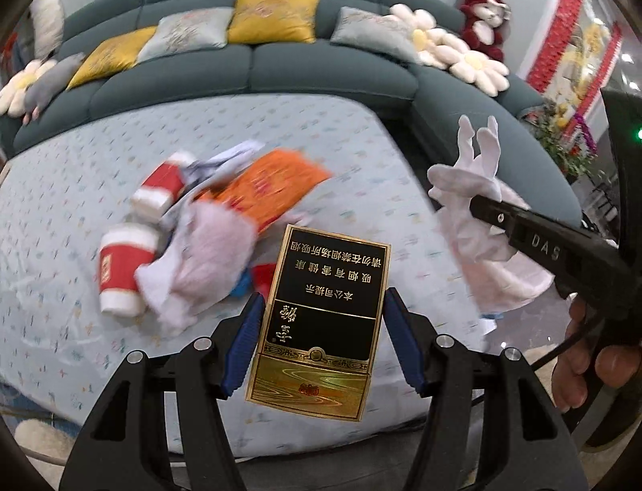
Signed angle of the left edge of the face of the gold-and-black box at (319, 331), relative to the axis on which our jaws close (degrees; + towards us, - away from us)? 2
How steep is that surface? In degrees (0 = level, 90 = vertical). 13 deg.
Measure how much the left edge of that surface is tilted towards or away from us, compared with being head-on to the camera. 3 deg towards us.
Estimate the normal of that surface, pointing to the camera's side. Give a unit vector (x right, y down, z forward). x=0.05, y=-0.35, z=-0.93
